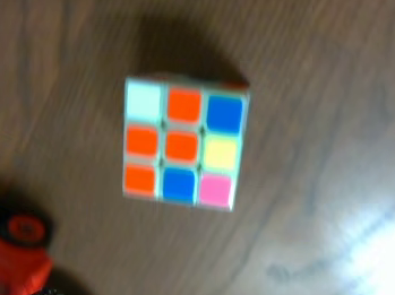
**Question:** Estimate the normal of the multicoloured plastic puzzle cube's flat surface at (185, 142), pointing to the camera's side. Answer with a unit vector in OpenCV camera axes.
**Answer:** [-0.16, 0.29, -0.94]

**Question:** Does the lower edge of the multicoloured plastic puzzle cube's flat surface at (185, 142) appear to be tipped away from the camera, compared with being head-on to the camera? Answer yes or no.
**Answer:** yes

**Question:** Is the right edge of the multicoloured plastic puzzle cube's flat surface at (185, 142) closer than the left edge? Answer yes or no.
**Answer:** yes

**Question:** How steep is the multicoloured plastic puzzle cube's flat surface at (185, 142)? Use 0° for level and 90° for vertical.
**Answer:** 3°

